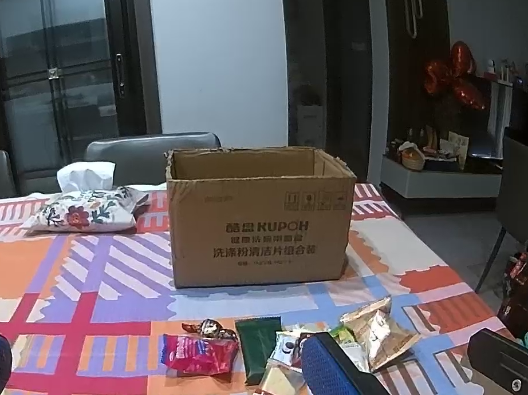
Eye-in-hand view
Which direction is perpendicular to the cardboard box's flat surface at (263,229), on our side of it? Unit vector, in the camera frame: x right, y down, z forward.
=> x=0.19, y=0.39, z=-0.90
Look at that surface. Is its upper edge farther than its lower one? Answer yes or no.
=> No.
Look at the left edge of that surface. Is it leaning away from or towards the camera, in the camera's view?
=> Towards the camera.
